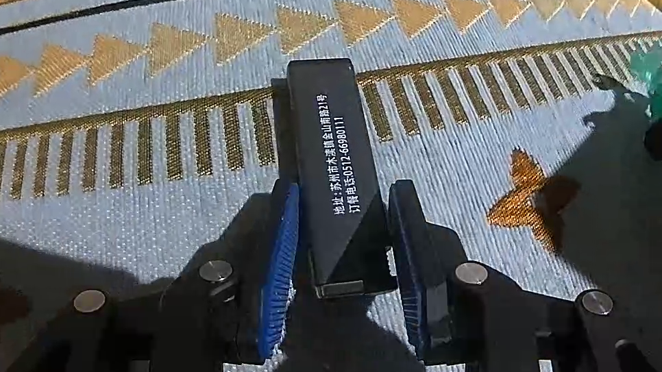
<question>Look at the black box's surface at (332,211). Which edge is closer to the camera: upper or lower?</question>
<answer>The lower edge</answer>
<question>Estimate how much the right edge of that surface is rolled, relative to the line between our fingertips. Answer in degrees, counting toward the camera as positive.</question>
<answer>-2</answer>
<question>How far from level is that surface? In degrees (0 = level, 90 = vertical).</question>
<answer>5°</answer>
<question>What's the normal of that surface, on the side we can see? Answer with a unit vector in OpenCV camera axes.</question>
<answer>[0.03, -0.39, -0.92]</answer>
